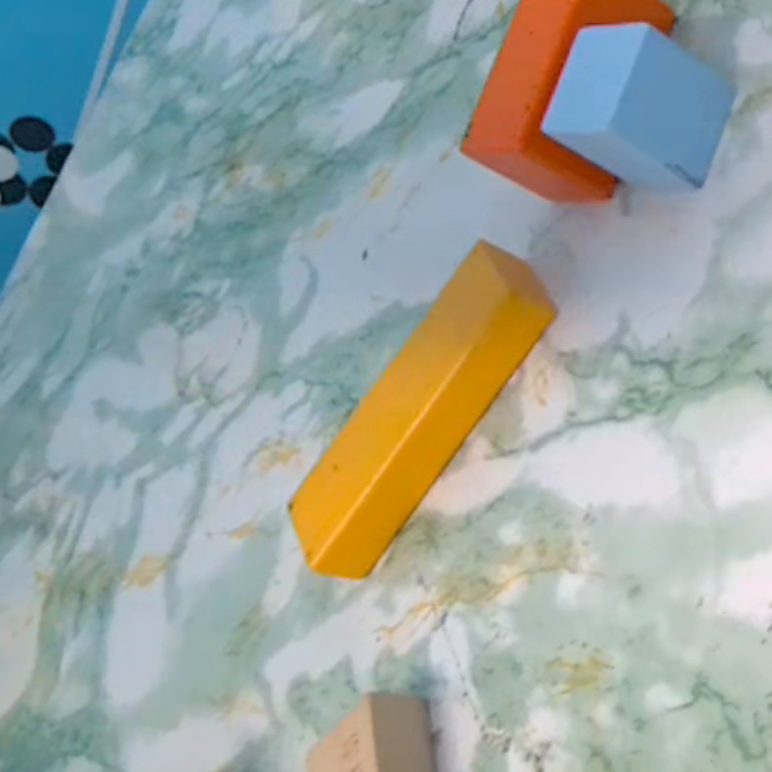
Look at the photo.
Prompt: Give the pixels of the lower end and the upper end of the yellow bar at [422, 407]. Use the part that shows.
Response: [309, 567] and [524, 262]

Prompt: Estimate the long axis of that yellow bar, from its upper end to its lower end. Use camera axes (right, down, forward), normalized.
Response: [-0.49, 0.79, 0.37]

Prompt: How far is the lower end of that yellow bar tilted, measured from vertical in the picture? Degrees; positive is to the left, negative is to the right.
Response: 35

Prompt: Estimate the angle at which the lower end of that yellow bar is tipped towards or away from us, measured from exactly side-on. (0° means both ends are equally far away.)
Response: 22 degrees away

